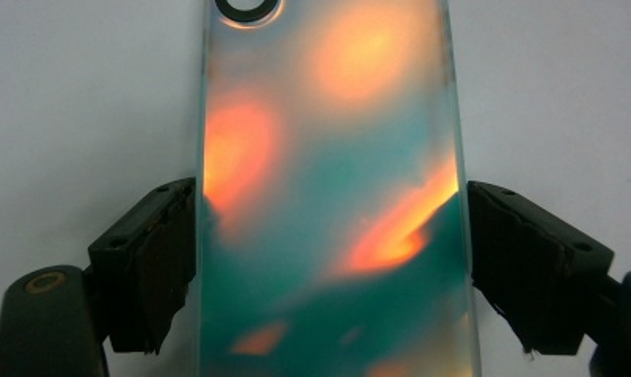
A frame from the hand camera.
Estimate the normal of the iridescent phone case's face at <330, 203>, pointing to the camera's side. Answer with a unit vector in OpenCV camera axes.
x=0.04, y=-0.14, z=-0.99
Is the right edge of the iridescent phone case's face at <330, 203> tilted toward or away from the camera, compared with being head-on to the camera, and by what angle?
5° away
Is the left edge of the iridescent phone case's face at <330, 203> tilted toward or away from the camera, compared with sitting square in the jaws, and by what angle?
1° away
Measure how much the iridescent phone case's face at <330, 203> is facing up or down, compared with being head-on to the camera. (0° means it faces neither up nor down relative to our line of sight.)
5° up
